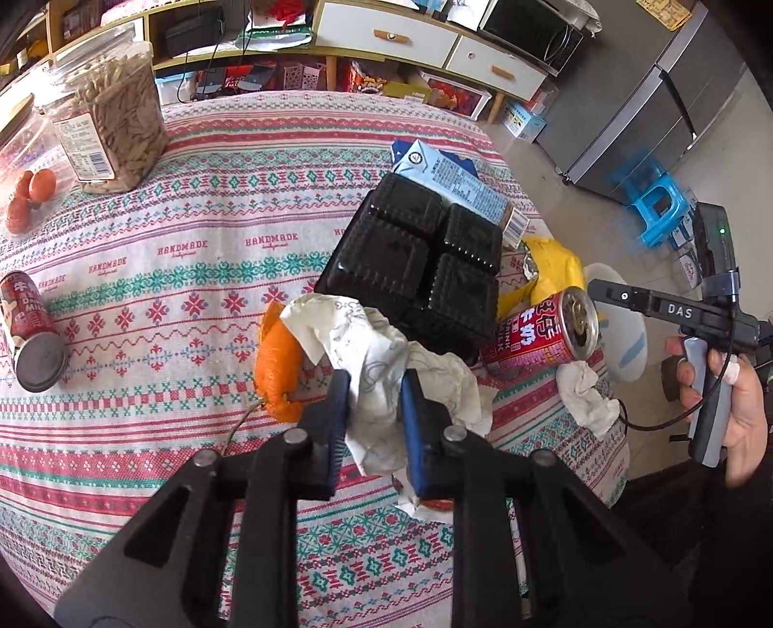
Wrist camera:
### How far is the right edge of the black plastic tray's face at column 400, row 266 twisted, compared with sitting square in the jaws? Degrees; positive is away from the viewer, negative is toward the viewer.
15

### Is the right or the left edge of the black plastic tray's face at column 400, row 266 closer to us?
left

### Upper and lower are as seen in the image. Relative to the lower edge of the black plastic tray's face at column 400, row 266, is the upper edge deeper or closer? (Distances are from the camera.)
deeper

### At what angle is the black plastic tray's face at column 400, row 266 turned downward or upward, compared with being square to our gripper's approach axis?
up by 42 degrees

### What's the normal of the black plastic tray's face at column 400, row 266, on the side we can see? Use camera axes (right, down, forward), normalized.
[0.32, -0.40, -0.86]

